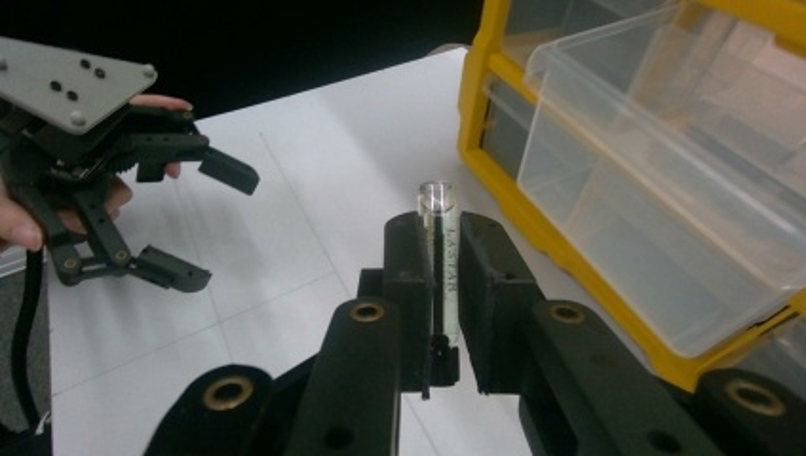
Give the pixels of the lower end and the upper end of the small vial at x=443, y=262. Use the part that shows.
x=449, y=346 and x=436, y=181
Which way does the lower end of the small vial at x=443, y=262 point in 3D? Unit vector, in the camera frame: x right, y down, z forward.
x=0.08, y=1.00, z=0.04
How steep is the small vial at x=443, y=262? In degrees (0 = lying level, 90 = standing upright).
41°.
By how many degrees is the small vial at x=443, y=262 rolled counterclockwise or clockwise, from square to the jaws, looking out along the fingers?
Counterclockwise by 5°.
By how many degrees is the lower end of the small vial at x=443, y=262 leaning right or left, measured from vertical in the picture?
Right by 4°.
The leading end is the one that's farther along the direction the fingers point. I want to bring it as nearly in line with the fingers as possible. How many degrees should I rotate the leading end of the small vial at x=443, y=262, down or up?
Turn it down by 75°.
